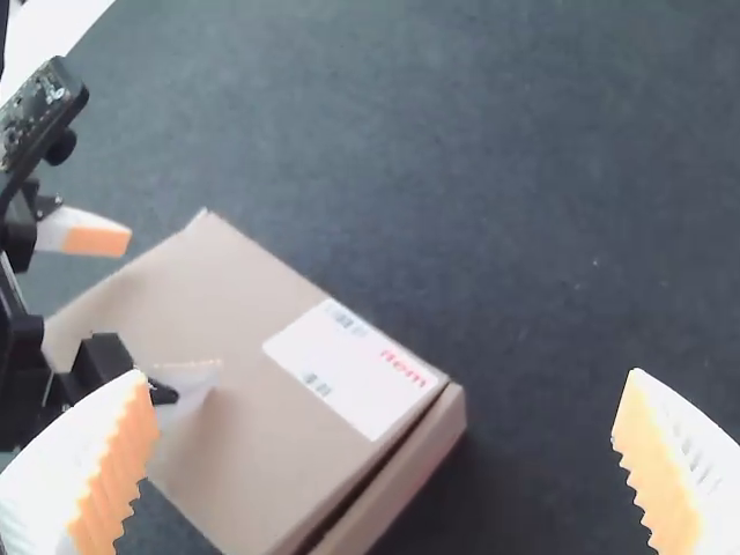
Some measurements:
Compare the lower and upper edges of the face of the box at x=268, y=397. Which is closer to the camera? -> the lower edge
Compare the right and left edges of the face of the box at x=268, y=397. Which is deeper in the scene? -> the left edge
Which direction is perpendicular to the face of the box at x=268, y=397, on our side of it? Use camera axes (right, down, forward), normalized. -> (-0.15, -0.46, -0.88)
